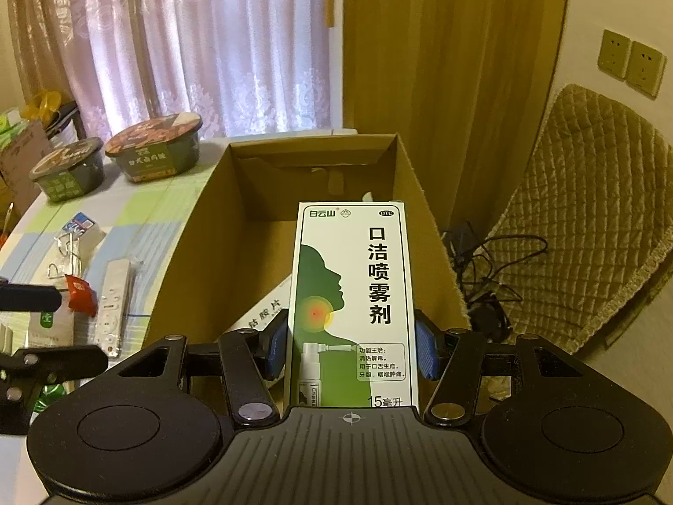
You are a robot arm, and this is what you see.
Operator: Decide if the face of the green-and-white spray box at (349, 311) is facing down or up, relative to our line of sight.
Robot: Up.
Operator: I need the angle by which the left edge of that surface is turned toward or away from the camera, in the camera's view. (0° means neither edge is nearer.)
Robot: Away by 1°.
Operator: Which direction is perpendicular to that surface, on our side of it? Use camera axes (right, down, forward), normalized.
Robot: [-0.06, -0.50, -0.86]
